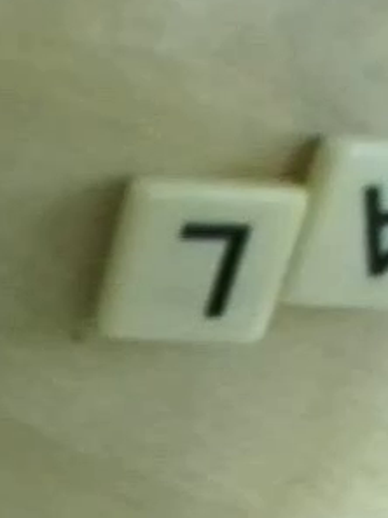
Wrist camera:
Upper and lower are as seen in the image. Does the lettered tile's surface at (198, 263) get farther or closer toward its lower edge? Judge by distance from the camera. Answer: farther
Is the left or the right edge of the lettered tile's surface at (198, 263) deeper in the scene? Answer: right
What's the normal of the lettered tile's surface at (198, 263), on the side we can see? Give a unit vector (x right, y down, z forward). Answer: [0.29, 0.39, -0.87]
